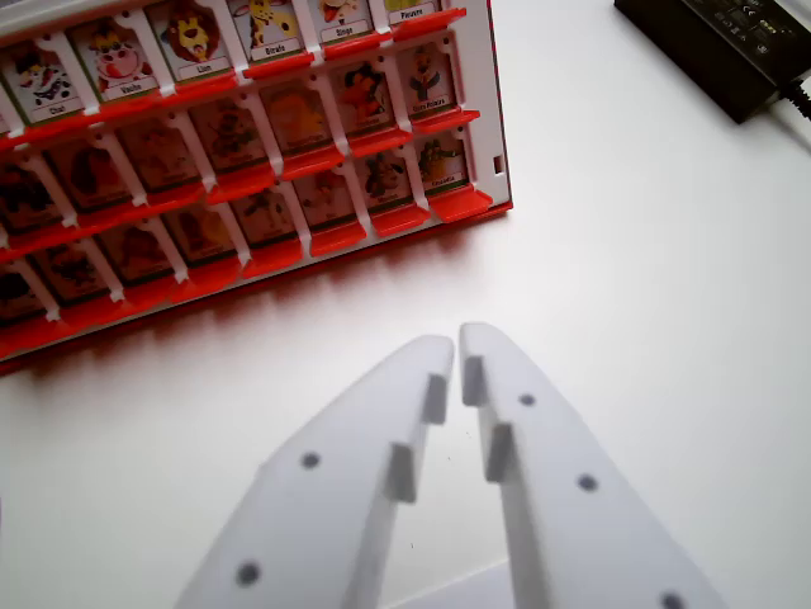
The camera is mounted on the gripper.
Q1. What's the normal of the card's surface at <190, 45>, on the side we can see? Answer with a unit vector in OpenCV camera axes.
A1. x=0.23, y=0.48, z=-0.85

